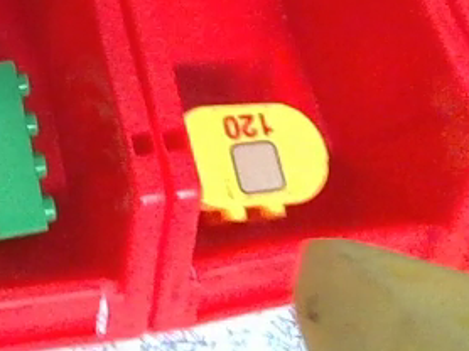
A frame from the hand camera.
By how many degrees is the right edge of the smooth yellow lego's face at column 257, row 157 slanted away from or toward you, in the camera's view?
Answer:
away from me by 29 degrees
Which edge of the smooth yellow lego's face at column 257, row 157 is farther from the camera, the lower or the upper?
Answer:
the upper edge
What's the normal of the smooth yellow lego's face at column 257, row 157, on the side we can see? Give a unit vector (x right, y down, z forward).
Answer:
[0.44, -0.19, -0.88]
